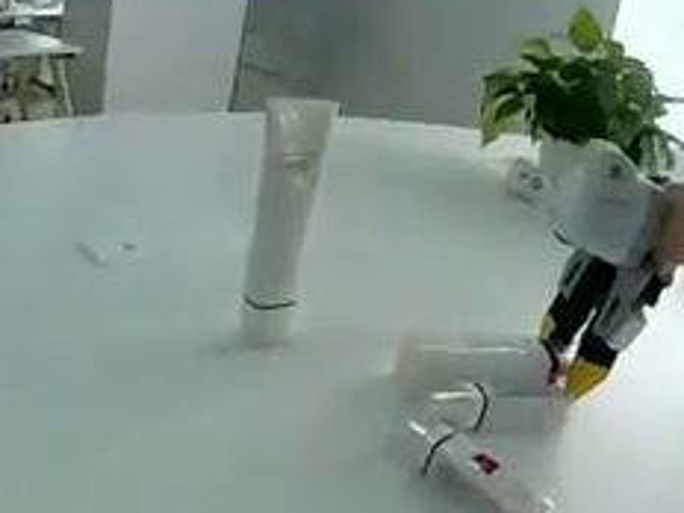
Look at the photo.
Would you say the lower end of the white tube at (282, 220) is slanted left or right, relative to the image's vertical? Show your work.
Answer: Ends: lower (260, 345); upper (303, 96)
Result: Left
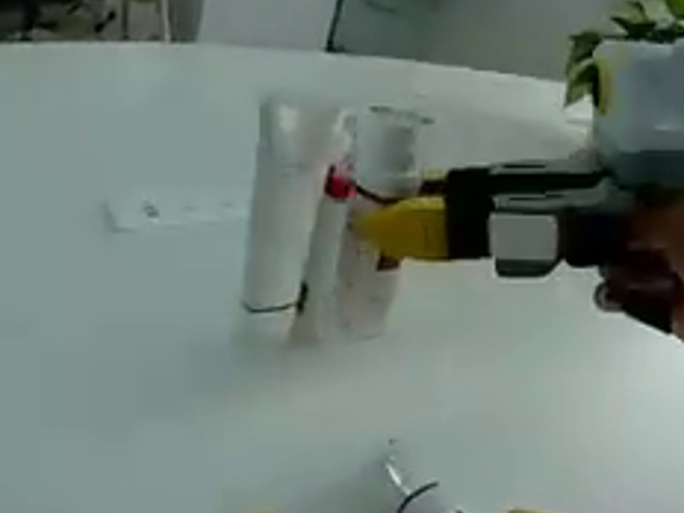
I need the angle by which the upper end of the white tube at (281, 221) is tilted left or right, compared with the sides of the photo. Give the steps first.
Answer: Ends: upper (305, 101); lower (260, 341)
Result: Right by 11 deg
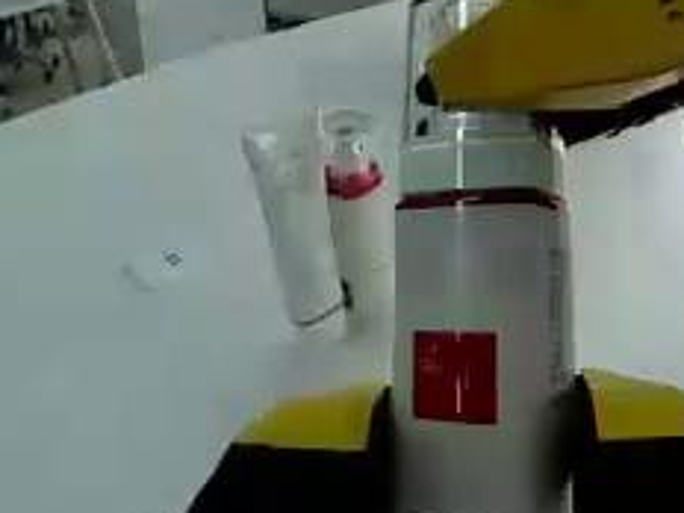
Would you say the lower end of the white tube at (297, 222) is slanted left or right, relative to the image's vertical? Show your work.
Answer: Ends: lower (318, 322); upper (280, 121)
Result: Right
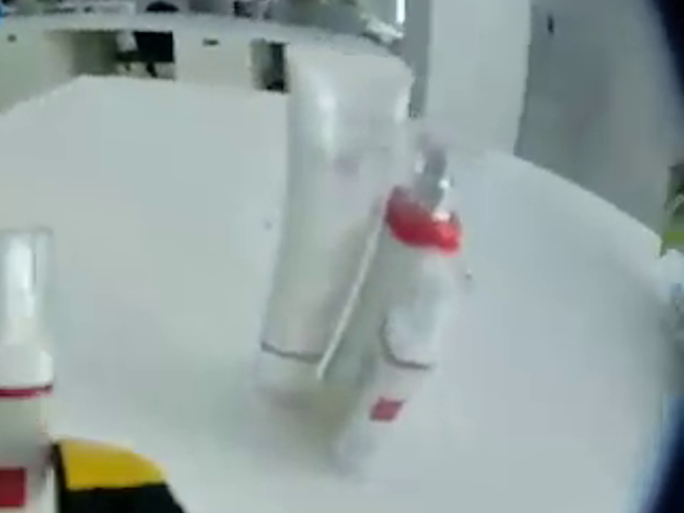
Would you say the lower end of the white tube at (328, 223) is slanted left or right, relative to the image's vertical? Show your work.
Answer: Ends: lower (280, 391); upper (344, 50)
Result: Left
